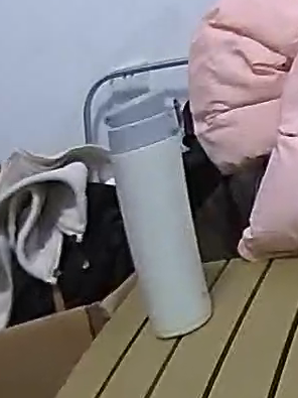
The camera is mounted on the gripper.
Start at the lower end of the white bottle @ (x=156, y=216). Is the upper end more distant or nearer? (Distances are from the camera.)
Nearer.
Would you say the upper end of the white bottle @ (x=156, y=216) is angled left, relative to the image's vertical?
Yes.
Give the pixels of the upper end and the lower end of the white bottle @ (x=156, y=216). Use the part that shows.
(x=138, y=97) and (x=184, y=334)
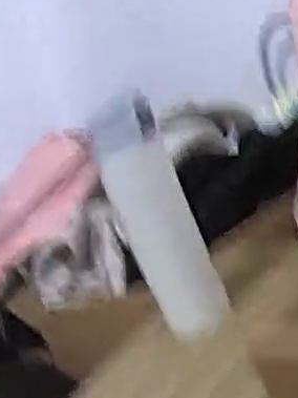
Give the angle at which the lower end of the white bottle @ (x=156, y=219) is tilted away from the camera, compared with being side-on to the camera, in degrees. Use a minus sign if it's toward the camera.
13
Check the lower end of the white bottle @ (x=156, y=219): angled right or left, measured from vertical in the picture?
Right.
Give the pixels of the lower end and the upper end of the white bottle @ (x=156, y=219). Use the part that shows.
(x=208, y=334) and (x=114, y=102)
